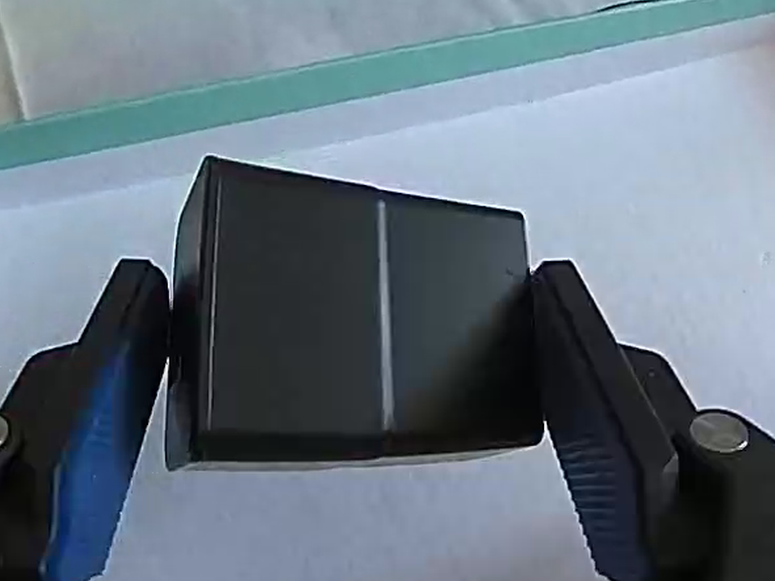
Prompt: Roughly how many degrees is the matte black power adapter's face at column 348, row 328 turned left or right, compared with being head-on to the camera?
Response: right by 17°

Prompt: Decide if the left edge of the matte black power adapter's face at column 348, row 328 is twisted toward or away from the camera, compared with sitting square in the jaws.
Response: toward the camera

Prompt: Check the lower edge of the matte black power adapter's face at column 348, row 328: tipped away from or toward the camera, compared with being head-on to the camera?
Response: toward the camera

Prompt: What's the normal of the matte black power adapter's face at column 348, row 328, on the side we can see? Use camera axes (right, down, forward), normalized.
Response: (0.33, -0.25, -0.91)

